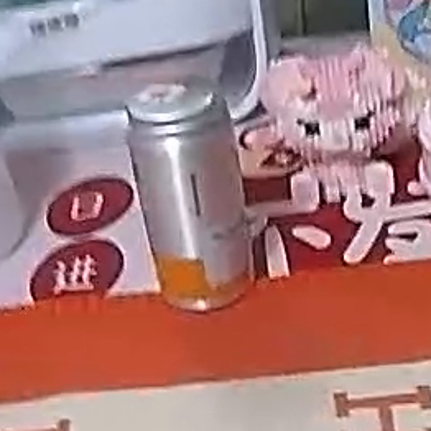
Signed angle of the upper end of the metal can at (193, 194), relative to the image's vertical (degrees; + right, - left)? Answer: -9
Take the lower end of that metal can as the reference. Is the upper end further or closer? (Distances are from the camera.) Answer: Closer
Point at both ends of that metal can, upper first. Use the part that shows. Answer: (176, 80) and (213, 309)
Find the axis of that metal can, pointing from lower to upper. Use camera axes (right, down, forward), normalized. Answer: x=-0.15, y=-0.89, z=-0.42
